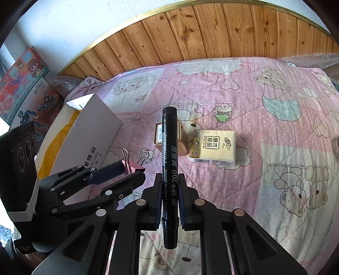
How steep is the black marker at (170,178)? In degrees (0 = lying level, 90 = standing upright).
19 degrees.
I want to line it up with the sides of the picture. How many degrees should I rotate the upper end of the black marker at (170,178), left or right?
Turn it right by 1 degree.
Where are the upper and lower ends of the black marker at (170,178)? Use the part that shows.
(169,106) and (171,249)
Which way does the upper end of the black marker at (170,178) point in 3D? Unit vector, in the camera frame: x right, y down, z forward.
[-0.02, -0.98, 0.22]
